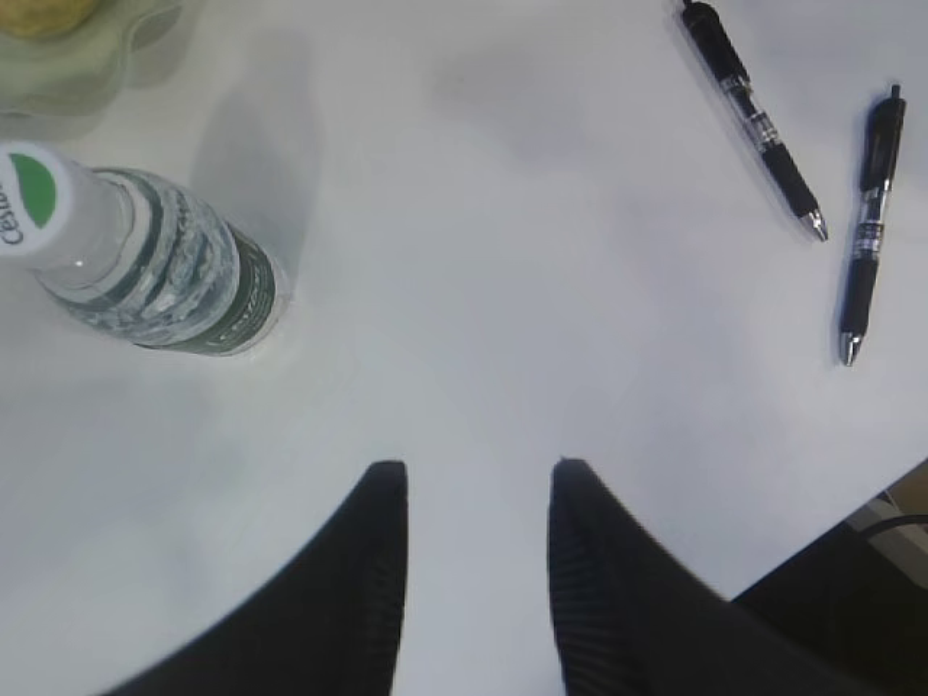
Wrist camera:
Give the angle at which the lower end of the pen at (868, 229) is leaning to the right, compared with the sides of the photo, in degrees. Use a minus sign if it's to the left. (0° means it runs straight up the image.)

-9

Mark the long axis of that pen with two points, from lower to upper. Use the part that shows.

(847, 364) and (891, 84)

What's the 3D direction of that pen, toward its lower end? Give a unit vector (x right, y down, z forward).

x=-0.21, y=0.98, z=-0.06

